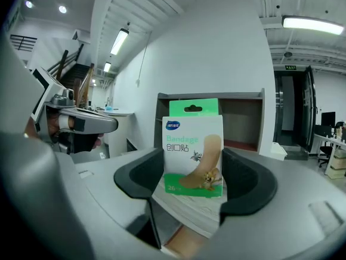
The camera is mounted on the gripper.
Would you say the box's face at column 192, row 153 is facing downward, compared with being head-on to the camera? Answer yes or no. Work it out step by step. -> Normal (right, down, forward): (-0.26, 0.10, -0.96)
Result: yes
